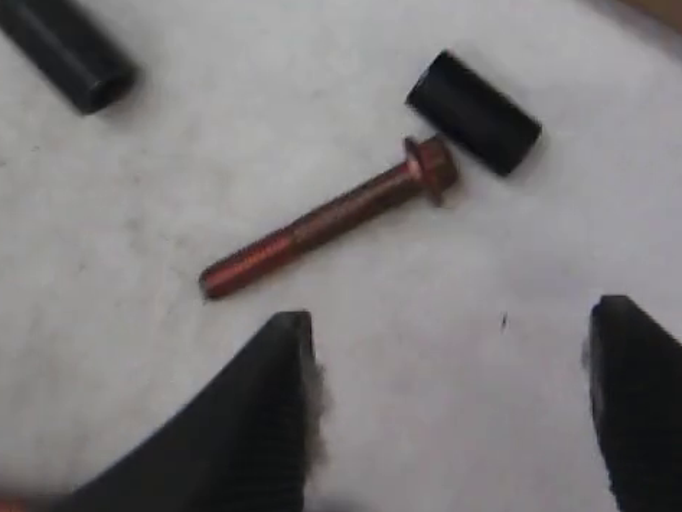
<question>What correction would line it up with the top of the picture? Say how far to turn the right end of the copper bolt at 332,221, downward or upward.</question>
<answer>turn it 28 deg down</answer>
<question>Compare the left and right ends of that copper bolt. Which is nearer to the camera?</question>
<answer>right</answer>
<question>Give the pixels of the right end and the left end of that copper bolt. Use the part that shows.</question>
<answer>453,157 and 202,290</answer>
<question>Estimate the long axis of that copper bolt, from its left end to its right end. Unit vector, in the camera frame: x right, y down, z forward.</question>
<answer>(0.86, -0.45, -0.23)</answer>
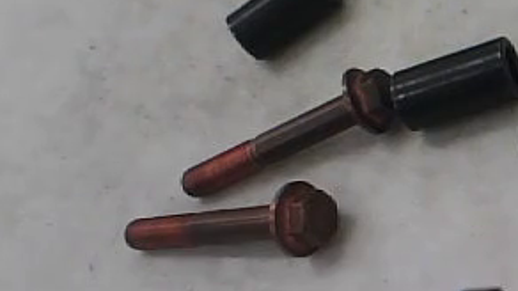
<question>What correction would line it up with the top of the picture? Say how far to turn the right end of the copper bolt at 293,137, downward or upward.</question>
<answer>turn it 26 deg down</answer>
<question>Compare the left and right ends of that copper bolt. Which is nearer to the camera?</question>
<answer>right</answer>
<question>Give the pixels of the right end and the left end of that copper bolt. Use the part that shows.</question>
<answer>394,87 and 184,190</answer>
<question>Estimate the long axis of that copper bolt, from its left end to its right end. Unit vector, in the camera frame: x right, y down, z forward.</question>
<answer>(0.73, -0.38, -0.56)</answer>
